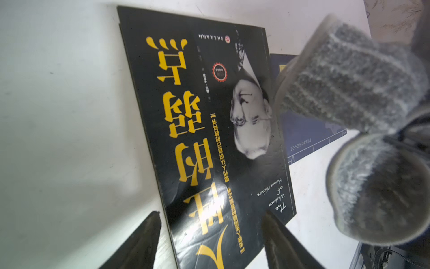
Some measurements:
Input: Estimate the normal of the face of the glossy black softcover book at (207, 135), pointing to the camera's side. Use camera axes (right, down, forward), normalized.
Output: (0.48, -0.01, -0.88)
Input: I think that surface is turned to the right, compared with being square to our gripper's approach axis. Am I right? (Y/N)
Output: Y
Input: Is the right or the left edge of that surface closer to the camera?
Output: left
